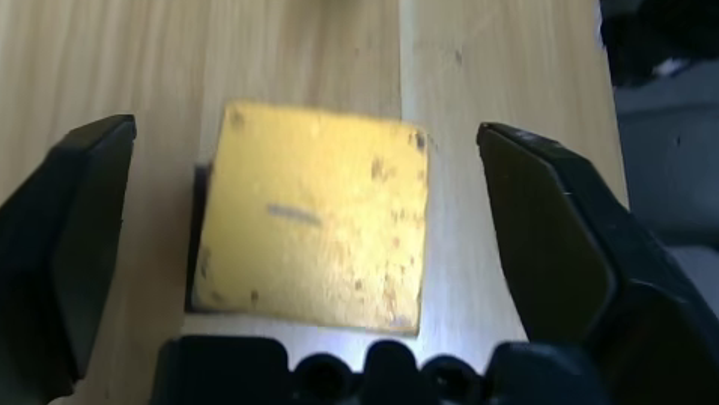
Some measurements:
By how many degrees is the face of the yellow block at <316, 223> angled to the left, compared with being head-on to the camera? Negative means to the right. -7
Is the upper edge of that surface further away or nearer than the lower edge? Further away
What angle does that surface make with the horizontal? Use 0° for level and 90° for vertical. 1 degree
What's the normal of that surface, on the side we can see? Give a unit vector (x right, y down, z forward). x=0.18, y=-0.20, z=-0.96
